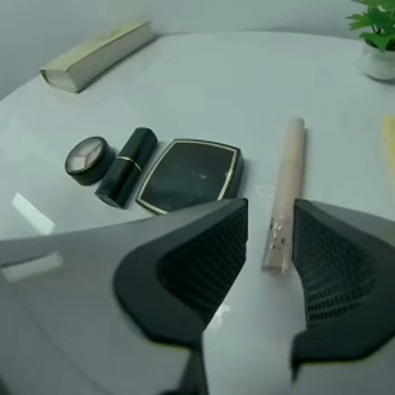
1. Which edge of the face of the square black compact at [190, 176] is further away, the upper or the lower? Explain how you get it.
Normal (right, down, forward): (-0.34, -0.46, -0.82)
Result: Upper
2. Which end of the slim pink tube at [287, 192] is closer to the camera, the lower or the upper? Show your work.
Ends: upper [298, 118]; lower [273, 273]
Axis, lower to upper (right, down, forward): (0.38, -0.86, 0.35)
Result: Lower
